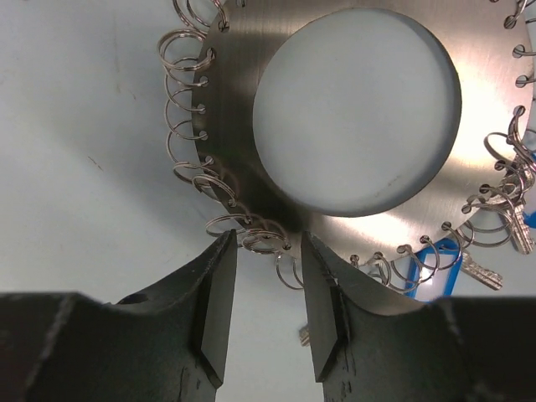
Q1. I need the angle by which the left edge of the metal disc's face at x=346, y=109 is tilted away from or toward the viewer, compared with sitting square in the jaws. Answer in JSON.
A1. {"direction": "away", "degrees": 4}

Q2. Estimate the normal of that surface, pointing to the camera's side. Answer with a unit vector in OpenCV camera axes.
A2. (-0.09, 0.31, -0.95)

